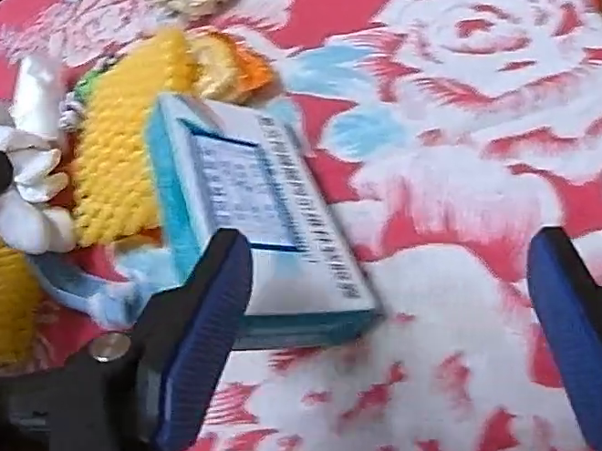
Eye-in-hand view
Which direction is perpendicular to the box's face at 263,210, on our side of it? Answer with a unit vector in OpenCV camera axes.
(0.48, -0.64, -0.59)
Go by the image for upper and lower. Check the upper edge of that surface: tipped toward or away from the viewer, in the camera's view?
away
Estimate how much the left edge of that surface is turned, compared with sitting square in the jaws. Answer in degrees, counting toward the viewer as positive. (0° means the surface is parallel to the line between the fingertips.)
34
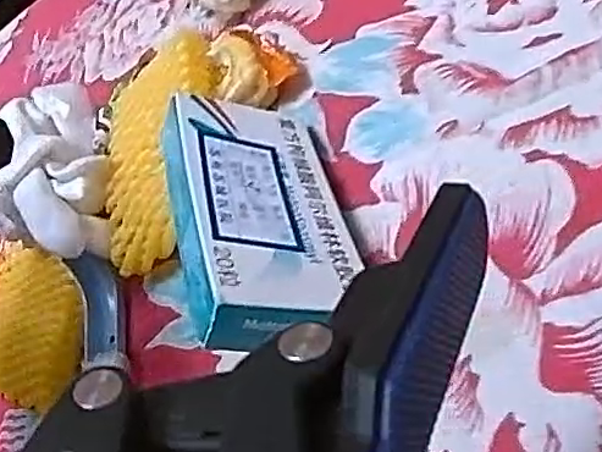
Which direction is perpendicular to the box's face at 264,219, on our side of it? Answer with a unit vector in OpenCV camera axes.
(0.36, -0.71, -0.61)
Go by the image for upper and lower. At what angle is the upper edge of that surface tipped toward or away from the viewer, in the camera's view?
away by 49 deg
